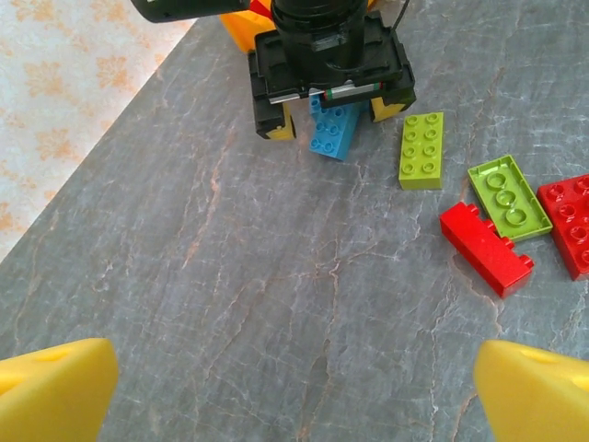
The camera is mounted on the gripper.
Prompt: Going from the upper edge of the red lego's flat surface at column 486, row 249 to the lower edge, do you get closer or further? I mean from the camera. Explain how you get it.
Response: Normal (right, down, forward): [-0.41, -0.41, -0.82]
Result: Closer.

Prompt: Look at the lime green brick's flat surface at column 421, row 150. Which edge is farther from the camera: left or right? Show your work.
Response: Normal (right, down, forward): [-0.43, -0.39, -0.81]
Result: The left edge.

